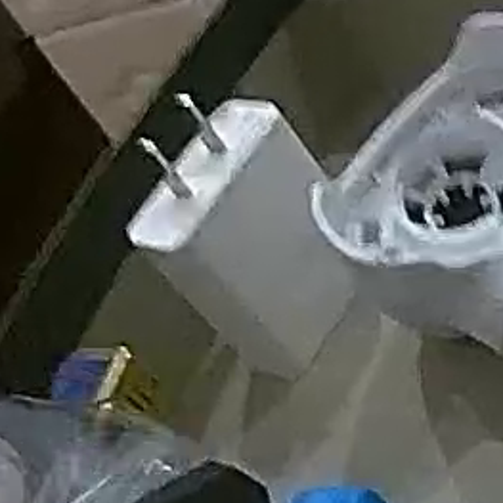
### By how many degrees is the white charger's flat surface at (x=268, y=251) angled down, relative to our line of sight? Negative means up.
10

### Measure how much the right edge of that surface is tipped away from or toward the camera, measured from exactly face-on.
38° away from the camera

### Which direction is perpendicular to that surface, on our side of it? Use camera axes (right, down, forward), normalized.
x=0.60, y=0.13, z=-0.79

